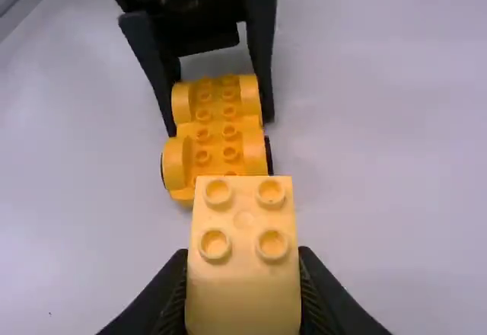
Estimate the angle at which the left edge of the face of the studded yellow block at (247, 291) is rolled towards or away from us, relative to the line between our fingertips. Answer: away from us by 1 degree
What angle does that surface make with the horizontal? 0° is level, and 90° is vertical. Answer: 15 degrees
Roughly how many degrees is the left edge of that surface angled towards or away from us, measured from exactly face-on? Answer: away from us by 1 degree
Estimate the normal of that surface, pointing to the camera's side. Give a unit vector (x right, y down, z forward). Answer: (-0.03, -0.33, -0.94)
